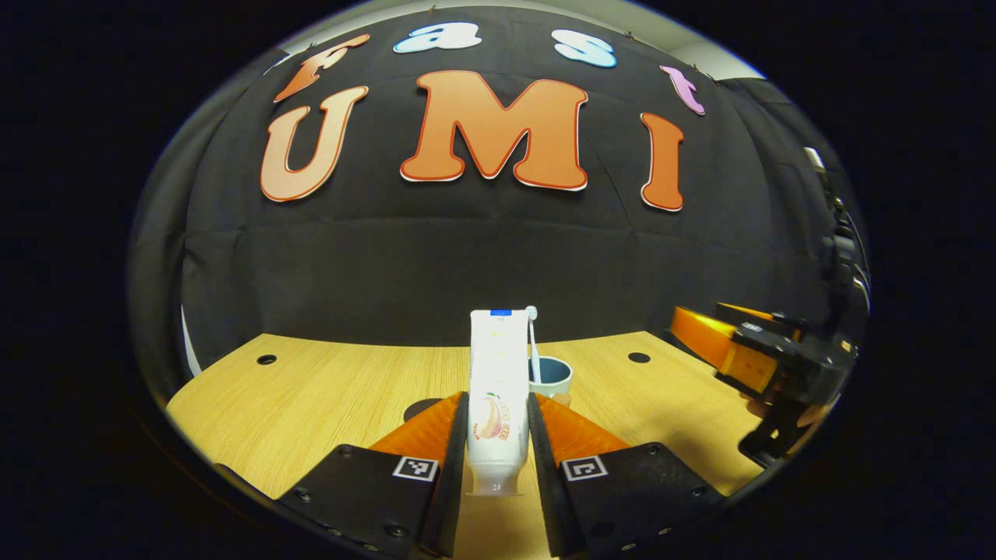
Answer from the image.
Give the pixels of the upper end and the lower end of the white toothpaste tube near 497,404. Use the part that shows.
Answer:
500,309 and 493,496
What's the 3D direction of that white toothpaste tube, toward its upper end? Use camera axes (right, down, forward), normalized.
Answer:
[0.02, -0.74, 0.67]
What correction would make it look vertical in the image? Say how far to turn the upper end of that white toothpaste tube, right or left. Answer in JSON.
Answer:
{"turn": "left", "degrees": 2}
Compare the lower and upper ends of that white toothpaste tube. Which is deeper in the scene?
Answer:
The upper end.
